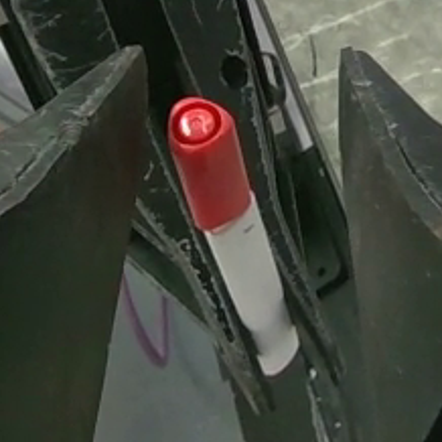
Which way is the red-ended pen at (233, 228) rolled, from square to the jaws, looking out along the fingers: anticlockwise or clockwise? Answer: Anticlockwise.
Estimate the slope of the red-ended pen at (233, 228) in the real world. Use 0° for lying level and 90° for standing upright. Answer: 65°.
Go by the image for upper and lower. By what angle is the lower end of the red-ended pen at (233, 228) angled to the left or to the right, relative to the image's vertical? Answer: 20° to the right.
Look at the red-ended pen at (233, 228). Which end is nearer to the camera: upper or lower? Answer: The upper end.
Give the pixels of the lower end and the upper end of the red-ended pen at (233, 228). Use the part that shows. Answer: (285, 370) and (186, 98)
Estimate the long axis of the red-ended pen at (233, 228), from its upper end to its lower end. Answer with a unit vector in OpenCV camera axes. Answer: (0.19, 0.48, 0.86)
